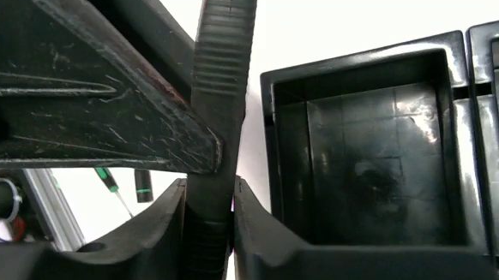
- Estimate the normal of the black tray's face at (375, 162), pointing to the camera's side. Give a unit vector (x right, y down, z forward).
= x=-0.44, y=-0.05, z=-0.90
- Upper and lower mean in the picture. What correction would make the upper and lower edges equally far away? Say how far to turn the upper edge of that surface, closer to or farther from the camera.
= 0 degrees
